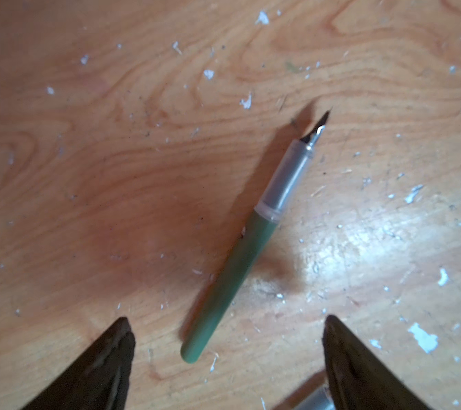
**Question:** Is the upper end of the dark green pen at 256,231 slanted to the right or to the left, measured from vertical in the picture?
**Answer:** to the right

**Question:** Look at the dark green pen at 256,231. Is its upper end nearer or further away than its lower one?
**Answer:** nearer

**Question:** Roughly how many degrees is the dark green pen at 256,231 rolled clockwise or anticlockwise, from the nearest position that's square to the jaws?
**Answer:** clockwise by 27°

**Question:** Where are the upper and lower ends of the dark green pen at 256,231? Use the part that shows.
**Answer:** 325,108 and 184,361

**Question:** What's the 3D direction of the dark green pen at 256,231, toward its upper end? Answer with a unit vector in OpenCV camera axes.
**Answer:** x=0.46, y=-0.85, z=-0.28

